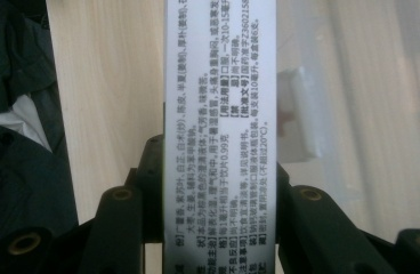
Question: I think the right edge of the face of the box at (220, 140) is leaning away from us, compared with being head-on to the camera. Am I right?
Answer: yes

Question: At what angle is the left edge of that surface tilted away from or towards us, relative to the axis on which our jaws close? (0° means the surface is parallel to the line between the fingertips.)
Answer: 4 degrees towards

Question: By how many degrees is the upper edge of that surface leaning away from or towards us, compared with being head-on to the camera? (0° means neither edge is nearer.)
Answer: 1 degree towards

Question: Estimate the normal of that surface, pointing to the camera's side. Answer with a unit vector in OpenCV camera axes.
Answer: [0.21, 0.01, -0.98]

